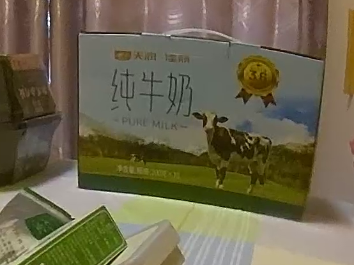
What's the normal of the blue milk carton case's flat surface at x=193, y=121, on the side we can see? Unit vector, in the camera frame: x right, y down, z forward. x=-0.11, y=0.11, z=-0.99
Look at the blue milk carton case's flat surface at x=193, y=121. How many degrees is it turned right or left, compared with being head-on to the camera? 5° left.
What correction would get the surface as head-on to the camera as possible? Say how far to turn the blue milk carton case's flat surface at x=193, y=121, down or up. Turn it 5° up.
